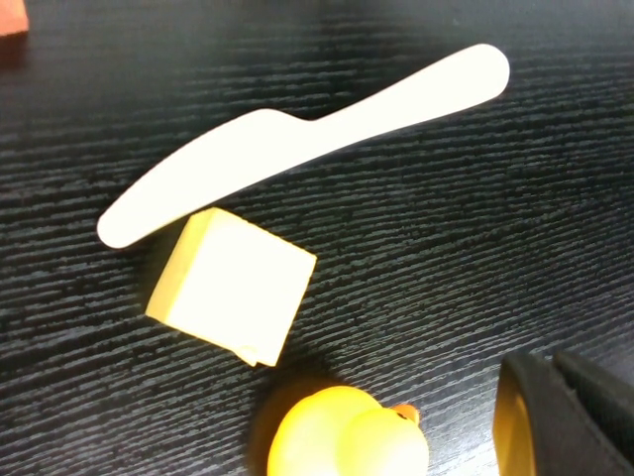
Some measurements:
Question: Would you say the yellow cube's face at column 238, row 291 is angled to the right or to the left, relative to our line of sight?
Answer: right

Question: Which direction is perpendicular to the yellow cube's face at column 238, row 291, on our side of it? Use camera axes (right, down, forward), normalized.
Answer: [0.42, -0.08, -0.90]

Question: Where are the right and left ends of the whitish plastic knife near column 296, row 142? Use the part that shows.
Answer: column 509, row 66 and column 89, row 214

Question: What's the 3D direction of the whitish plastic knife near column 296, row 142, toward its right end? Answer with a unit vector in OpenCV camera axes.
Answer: [0.83, -0.36, 0.42]

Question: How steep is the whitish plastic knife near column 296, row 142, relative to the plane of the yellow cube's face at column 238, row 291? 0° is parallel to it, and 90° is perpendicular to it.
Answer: 0°

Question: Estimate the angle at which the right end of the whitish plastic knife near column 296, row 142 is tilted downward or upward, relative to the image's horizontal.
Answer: up by 19°

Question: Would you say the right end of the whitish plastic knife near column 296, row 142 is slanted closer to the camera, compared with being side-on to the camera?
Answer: no

